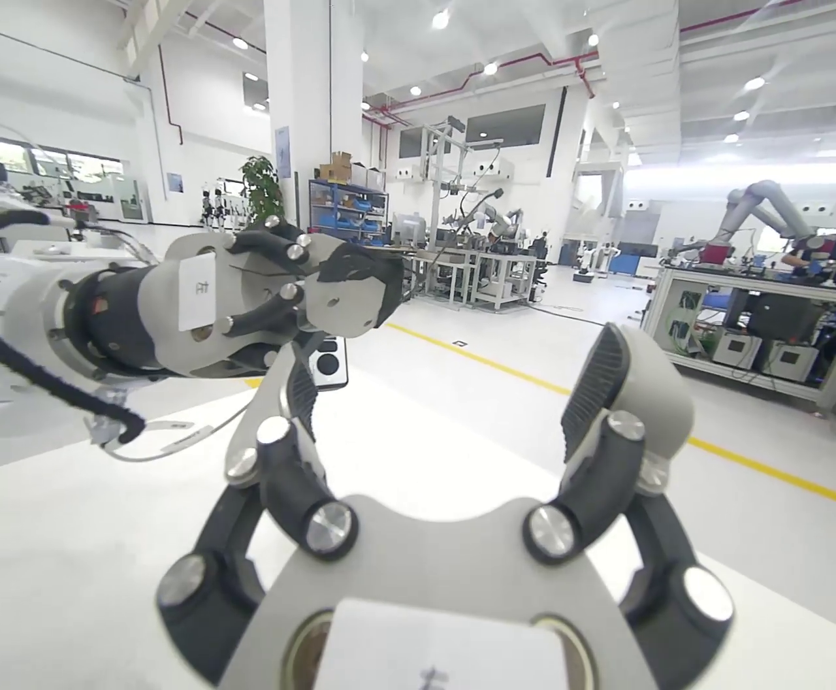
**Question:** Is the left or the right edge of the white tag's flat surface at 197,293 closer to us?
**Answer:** right

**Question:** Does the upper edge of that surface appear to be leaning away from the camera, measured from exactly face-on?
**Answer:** yep

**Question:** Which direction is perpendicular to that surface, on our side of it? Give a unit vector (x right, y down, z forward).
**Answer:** x=-0.20, y=-0.13, z=-0.97

